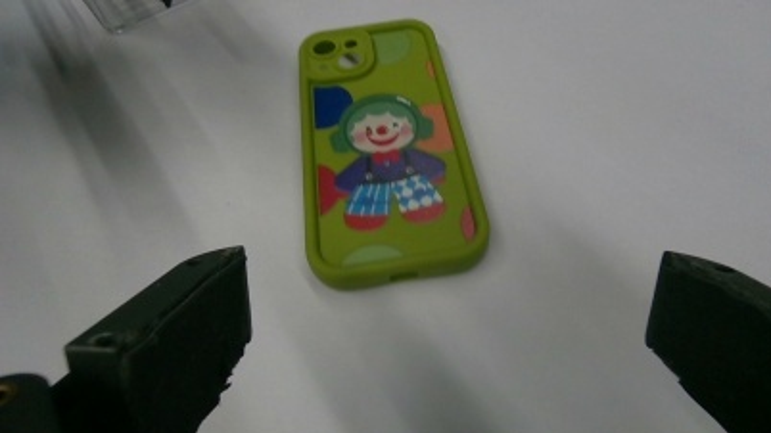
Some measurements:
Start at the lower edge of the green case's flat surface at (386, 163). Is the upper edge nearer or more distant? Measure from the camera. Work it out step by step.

Normal (right, down, forward): (-0.10, -0.50, -0.86)
Result: More distant.

